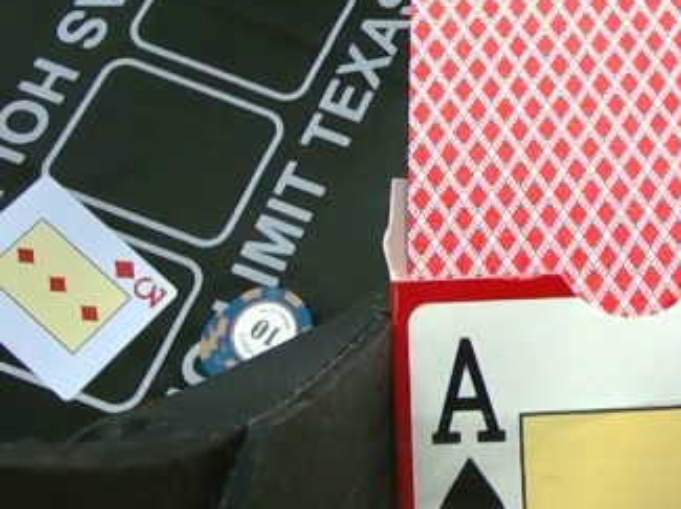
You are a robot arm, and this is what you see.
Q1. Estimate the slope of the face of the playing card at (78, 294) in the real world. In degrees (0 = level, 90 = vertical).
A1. 0°

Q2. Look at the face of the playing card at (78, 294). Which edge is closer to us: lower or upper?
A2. lower

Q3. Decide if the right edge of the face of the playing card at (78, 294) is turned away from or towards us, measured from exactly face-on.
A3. towards

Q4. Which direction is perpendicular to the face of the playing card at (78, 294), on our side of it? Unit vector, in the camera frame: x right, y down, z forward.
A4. [-0.25, -0.21, -0.95]

